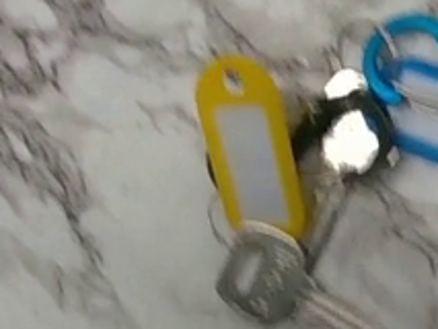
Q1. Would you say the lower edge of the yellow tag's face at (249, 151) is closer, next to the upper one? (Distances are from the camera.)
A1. nope

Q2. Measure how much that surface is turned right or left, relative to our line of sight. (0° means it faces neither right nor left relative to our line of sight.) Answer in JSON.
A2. {"direction": "left", "degrees": 30}

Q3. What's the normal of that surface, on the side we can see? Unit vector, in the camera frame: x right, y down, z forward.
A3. [-0.49, 0.35, -0.80]

